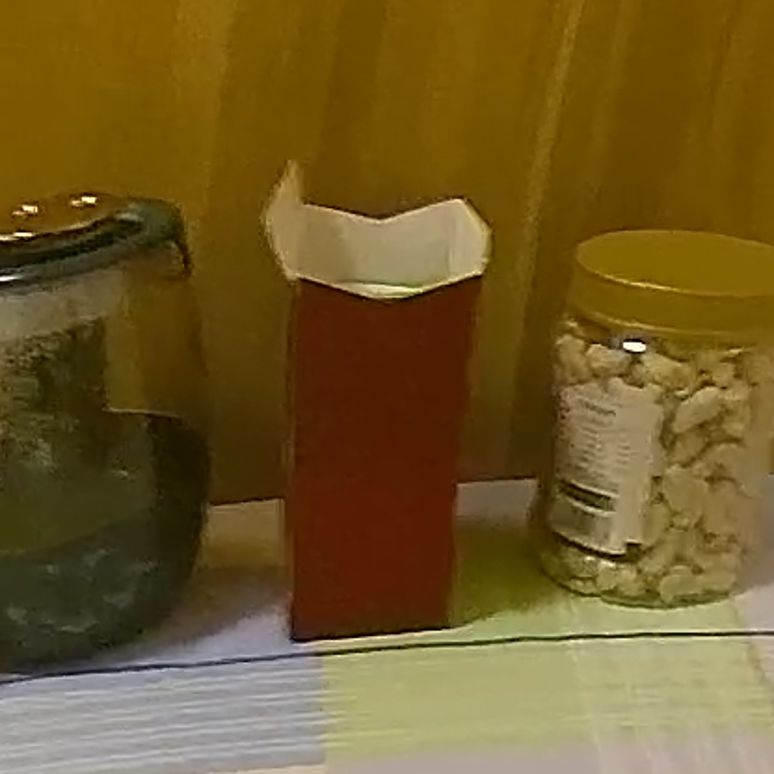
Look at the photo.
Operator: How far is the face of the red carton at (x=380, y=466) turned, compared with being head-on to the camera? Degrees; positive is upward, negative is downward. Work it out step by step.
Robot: Normal (right, down, forward): [0.05, 0.36, -0.93]
Result: -24
